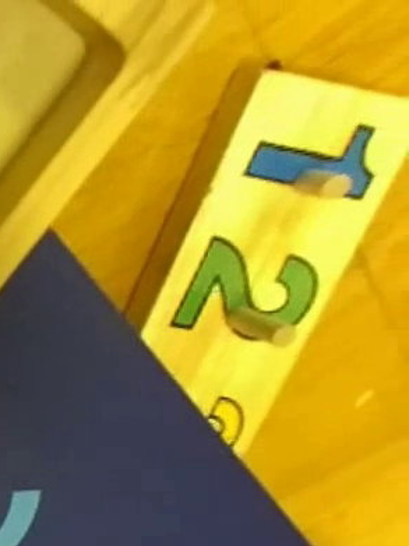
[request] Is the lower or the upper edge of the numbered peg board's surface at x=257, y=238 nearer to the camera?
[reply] The upper edge
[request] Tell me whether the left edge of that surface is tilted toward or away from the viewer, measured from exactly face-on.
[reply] Toward the viewer
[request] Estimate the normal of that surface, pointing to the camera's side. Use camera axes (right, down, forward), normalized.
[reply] [0.53, 0.27, -0.80]
